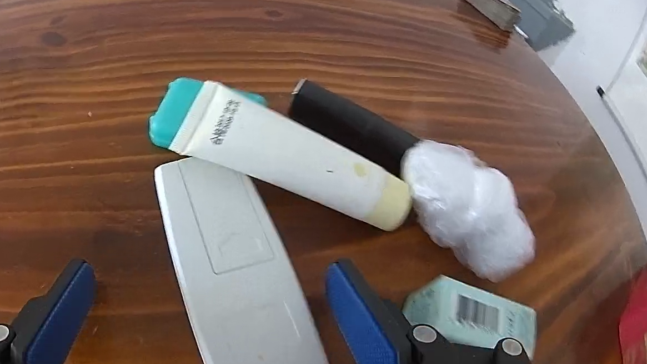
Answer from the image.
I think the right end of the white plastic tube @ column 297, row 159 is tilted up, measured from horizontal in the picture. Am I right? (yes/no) No
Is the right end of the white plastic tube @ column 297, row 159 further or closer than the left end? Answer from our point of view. Further
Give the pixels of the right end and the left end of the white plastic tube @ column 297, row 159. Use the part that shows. column 407, row 214 and column 184, row 108
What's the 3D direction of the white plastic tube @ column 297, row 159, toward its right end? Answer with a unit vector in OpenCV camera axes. x=0.86, y=0.40, z=0.30
